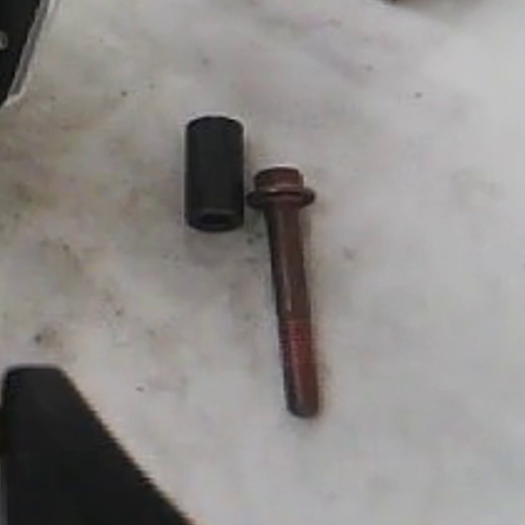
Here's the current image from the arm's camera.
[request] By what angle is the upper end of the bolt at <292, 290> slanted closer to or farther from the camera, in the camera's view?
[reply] Farther from the camera by 14 deg.
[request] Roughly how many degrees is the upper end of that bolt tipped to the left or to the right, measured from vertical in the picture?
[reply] To the left by 6 deg.
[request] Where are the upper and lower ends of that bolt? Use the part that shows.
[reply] <278, 167> and <306, 416>
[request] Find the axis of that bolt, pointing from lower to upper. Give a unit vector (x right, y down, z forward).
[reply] x=-0.08, y=-0.96, z=0.27
